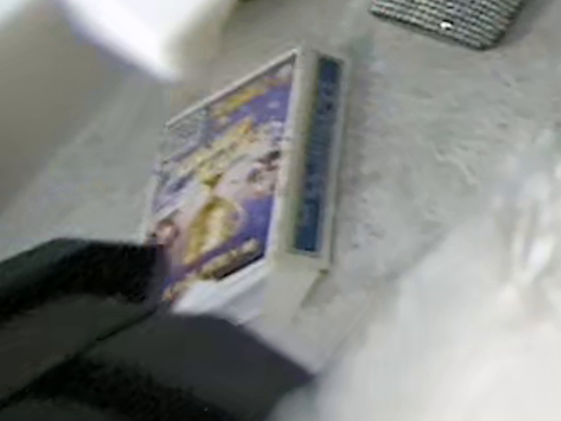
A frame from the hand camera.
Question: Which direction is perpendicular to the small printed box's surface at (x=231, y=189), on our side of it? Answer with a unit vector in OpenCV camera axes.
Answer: x=-0.78, y=-0.35, z=-0.53

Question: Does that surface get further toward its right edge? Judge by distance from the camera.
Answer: No.

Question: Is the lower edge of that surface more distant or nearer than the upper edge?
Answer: Nearer.

